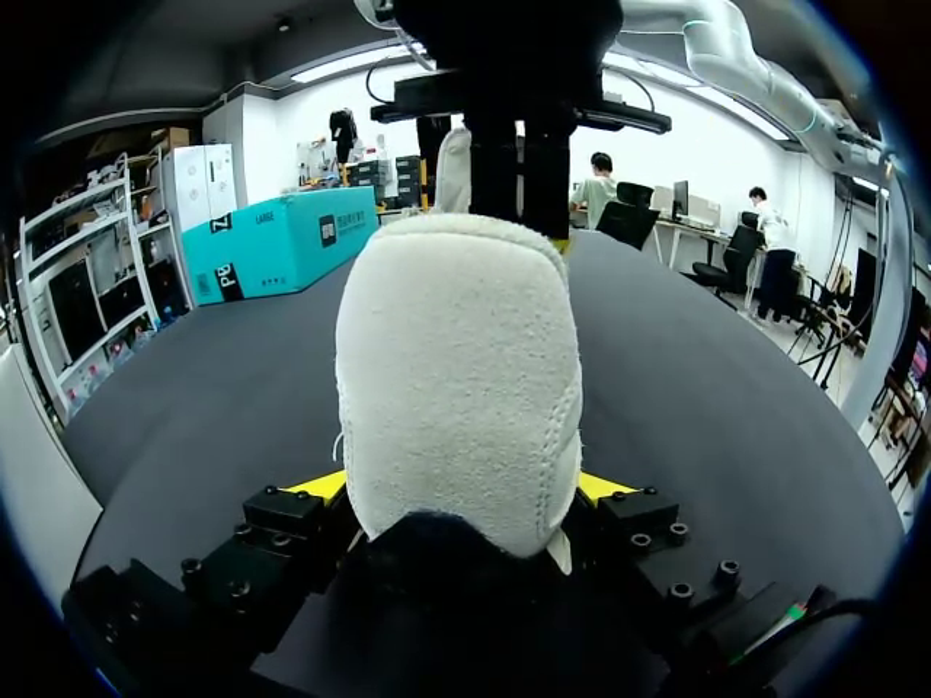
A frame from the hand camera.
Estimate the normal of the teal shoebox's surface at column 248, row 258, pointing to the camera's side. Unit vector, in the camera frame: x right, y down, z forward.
x=-0.04, y=0.52, z=-0.86

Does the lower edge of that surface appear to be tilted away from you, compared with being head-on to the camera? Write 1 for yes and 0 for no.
1

